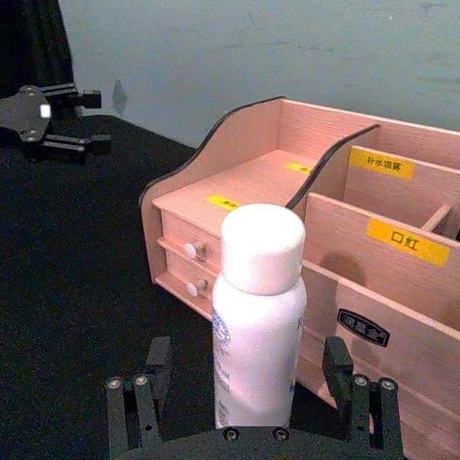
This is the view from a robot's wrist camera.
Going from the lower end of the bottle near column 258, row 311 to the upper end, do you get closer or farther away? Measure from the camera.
closer
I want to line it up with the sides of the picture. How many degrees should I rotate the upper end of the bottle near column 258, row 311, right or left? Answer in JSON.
{"turn": "left", "degrees": 3}
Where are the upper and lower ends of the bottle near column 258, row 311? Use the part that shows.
column 263, row 204 and column 252, row 431
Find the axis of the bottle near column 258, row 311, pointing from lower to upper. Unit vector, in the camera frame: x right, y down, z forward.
x=0.01, y=-0.91, z=-0.40
